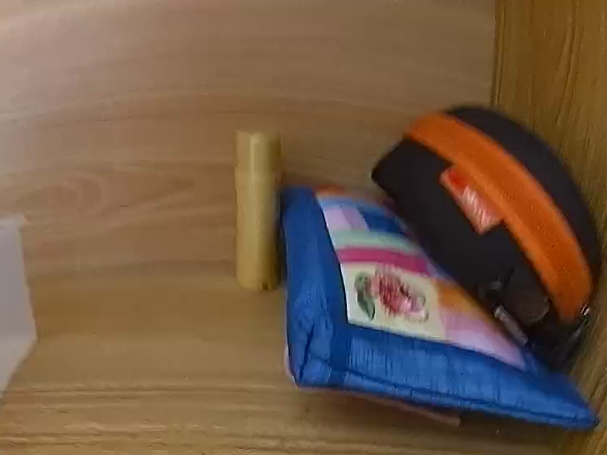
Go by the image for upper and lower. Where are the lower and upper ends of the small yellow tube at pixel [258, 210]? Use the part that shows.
[256, 291] and [258, 131]
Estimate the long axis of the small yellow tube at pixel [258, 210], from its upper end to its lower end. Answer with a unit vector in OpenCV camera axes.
x=-0.07, y=0.95, z=0.30
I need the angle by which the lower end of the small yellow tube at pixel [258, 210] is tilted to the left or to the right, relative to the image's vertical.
0 deg
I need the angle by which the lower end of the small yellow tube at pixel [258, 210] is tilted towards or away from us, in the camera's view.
17 deg away
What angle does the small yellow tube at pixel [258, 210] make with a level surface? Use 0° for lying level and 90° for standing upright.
89 deg
